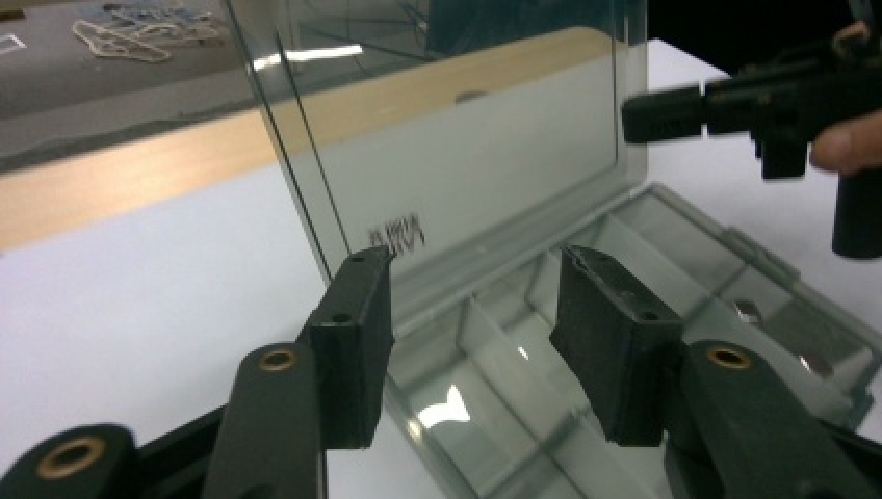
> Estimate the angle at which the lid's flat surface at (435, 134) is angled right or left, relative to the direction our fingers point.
right by 32 degrees
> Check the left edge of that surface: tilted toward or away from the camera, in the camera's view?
toward
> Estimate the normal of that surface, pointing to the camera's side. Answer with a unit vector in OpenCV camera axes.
(0.53, 0.18, -0.83)
